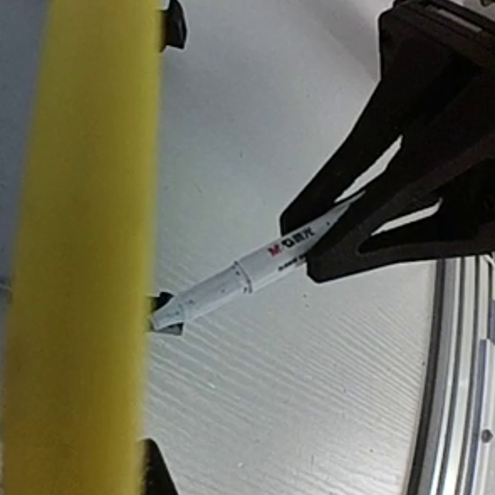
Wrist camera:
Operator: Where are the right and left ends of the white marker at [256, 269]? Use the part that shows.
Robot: [359, 206] and [152, 328]
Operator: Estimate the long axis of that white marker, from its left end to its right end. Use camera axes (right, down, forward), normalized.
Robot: x=0.84, y=-0.48, z=0.27
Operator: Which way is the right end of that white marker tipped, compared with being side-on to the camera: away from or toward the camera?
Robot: away
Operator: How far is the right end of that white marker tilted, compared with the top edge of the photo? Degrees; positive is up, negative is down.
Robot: 30
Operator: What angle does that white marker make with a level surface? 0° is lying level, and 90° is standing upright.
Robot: 31°
